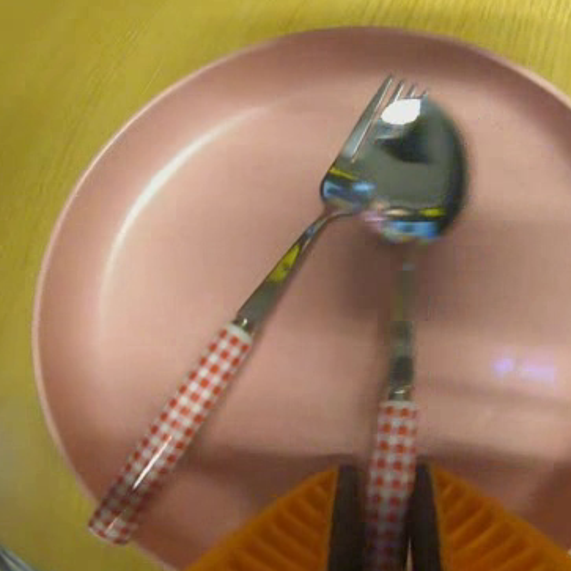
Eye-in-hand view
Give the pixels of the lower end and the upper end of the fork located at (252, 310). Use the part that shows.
(113, 544) and (415, 84)
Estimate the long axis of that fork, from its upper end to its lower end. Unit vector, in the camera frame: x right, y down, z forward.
(-0.51, 0.86, -0.08)
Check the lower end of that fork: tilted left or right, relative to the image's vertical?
Left.
